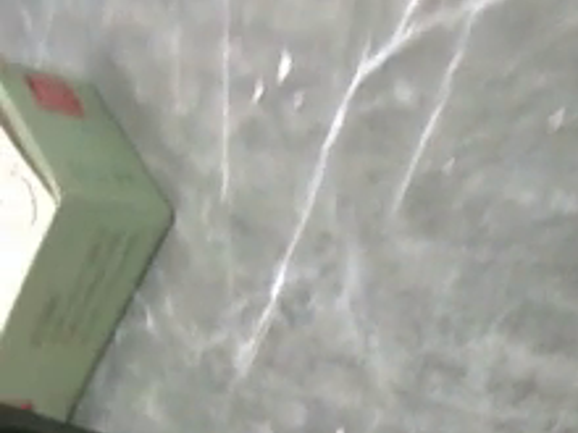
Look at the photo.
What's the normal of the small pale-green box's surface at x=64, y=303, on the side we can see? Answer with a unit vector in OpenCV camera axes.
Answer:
(0.39, 0.69, -0.61)
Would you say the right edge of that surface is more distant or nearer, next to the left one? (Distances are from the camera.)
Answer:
more distant
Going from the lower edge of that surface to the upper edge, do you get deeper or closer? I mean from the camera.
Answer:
closer
